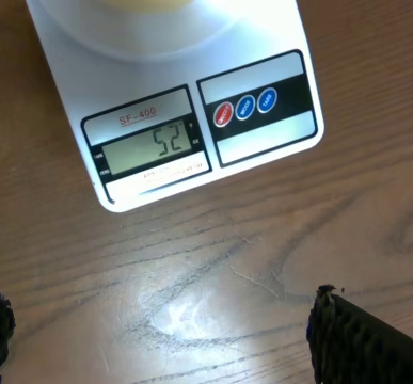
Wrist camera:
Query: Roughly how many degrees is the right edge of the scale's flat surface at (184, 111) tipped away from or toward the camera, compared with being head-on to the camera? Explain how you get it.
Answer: Normal (right, down, forward): [0.23, 0.19, -0.95]
Result: Away from the camera by 10 deg
